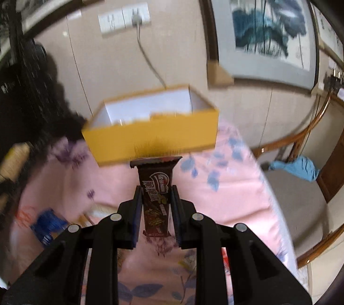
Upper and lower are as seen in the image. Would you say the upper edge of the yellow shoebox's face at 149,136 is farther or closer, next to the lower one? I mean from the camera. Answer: closer
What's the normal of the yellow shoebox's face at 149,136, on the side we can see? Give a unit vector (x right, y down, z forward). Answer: [0.17, 0.66, -0.74]
